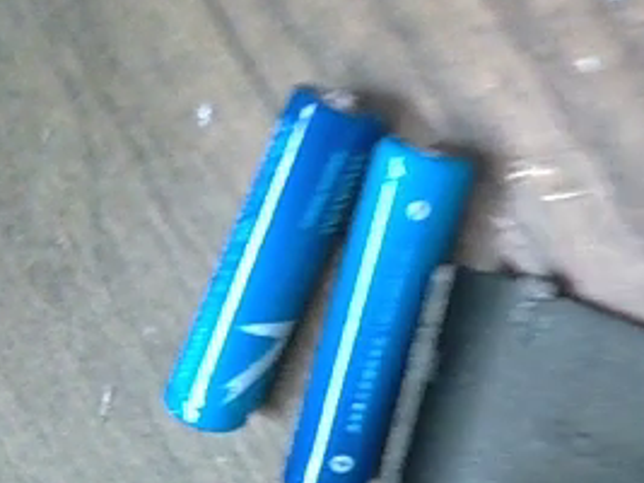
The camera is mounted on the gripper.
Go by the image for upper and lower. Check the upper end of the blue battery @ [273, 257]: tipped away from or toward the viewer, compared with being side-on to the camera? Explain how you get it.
Ends: upper [345, 90]; lower [200, 429]
Axis, lower to upper (right, down, forward): x=0.38, y=-0.88, z=-0.30
Result: Toward.
